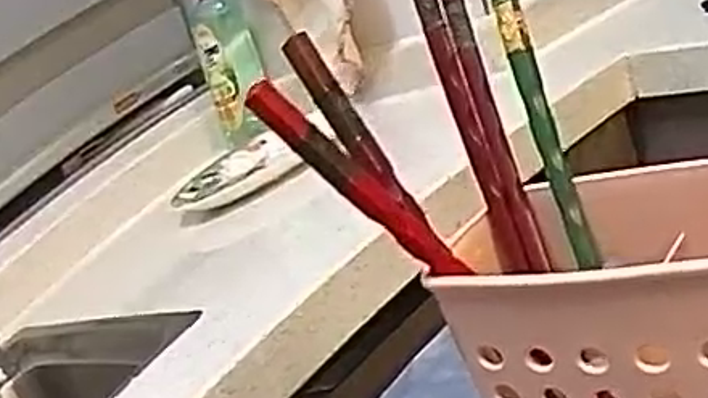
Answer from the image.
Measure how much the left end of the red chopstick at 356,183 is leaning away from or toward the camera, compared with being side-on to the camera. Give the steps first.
Ends: left 249,88; right 467,278
Axis, right to left (right, down, forward): [-0.73, -0.59, -0.34]
Result: 20 deg toward the camera
